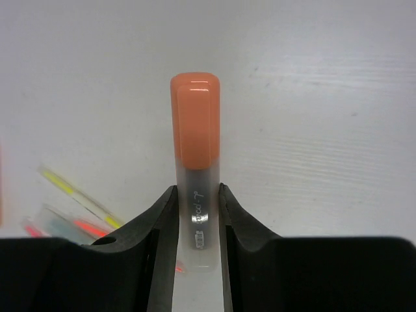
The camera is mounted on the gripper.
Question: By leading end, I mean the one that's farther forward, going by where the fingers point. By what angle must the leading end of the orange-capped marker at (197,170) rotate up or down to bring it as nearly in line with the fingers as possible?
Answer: Turn it down by 62°.

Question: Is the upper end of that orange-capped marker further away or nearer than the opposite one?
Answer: Nearer.

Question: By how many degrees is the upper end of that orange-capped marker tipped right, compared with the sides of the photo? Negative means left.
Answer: -1

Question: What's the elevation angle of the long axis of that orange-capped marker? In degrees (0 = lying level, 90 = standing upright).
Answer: 16°.

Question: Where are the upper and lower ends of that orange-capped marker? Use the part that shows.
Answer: (196,73) and (199,270)

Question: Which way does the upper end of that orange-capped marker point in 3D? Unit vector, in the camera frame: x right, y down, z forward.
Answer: [0.00, -0.93, -0.37]

